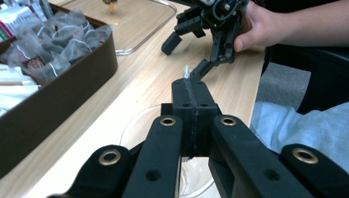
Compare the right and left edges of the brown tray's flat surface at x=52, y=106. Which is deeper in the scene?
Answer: Right
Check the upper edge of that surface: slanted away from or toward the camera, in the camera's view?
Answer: Toward
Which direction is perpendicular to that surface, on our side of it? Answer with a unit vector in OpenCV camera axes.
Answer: x=0.89, y=0.40, z=-0.22
